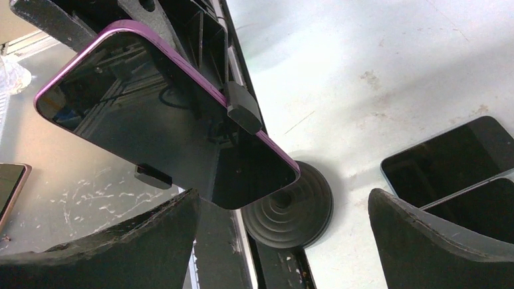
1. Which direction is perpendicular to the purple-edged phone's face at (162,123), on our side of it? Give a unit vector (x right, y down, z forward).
x=0.07, y=0.72, z=-0.70
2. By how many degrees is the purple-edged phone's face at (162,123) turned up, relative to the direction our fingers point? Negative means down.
1
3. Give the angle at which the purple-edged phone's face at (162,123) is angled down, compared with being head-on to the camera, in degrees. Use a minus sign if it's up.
42
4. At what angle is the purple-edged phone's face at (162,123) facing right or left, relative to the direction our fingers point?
right by 8 degrees
